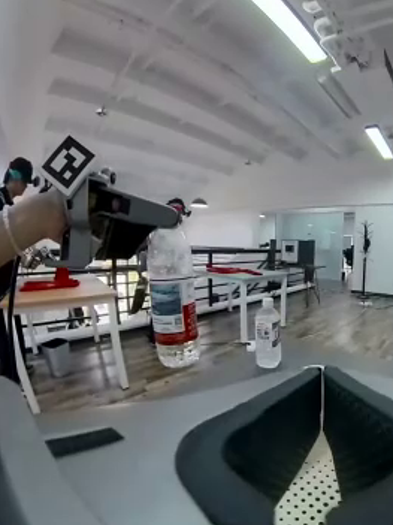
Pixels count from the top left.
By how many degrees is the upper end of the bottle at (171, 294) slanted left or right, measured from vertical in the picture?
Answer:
4 degrees left
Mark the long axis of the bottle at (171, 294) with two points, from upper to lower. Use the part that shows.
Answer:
(170, 223) and (180, 367)
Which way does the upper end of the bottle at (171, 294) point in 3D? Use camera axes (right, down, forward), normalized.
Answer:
[-0.03, -0.99, 0.10]
